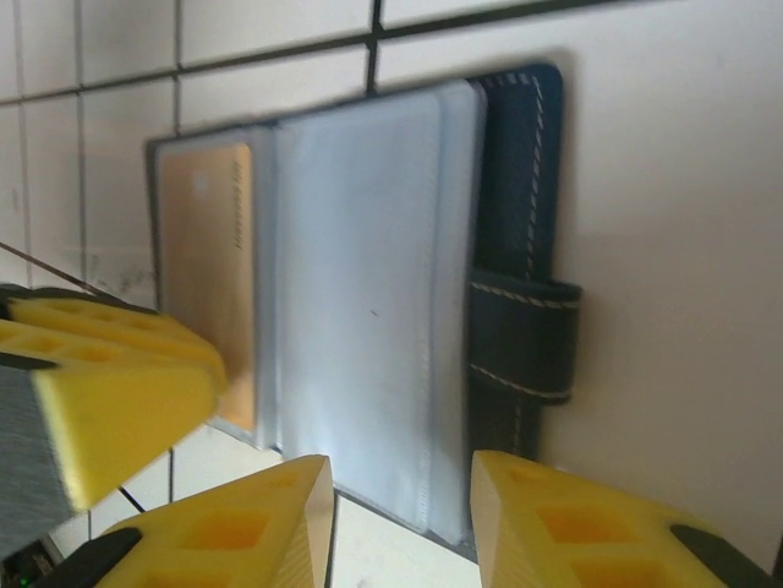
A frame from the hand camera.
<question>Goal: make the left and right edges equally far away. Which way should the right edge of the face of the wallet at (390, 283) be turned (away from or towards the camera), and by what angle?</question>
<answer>Turn it 40 deg away from the camera.</answer>
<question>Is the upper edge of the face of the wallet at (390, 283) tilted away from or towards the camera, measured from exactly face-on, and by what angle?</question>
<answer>4 deg towards the camera.</answer>
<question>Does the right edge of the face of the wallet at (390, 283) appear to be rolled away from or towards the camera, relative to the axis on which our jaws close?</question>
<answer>Towards the camera.</answer>
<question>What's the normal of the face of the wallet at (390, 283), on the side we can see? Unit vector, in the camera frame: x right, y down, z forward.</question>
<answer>[-0.64, 0.07, -0.77]</answer>
